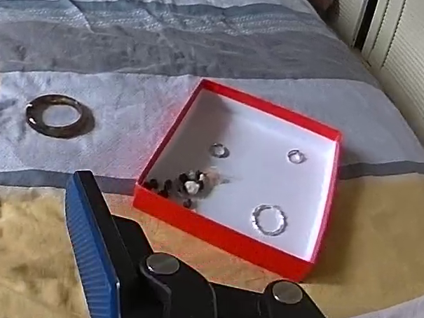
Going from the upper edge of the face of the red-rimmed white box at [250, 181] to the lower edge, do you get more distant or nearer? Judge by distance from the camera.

nearer

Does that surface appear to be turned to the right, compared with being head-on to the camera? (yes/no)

yes

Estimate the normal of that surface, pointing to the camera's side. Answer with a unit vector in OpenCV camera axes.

[0.24, -0.65, -0.72]

